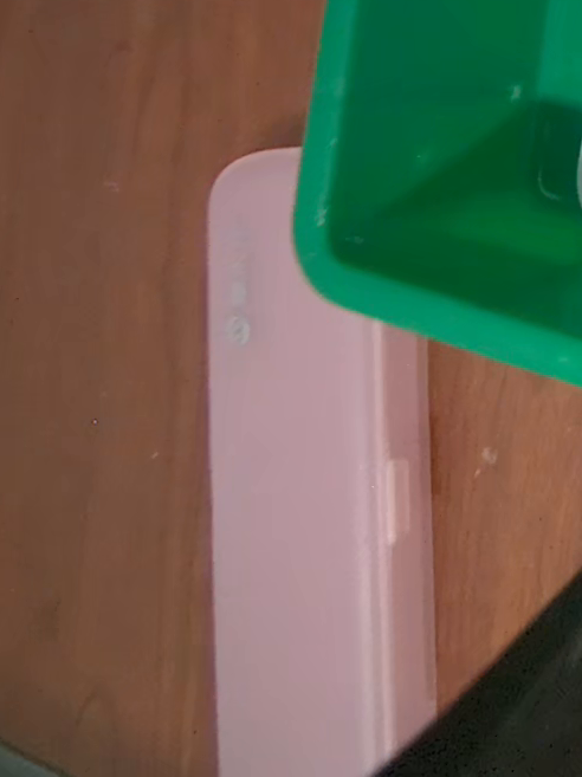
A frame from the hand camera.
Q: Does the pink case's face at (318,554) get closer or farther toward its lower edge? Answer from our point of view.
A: Farther.
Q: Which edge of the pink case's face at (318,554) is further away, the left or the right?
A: Left.
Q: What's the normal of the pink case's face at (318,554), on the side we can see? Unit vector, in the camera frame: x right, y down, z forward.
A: [-0.66, 0.25, -0.71]
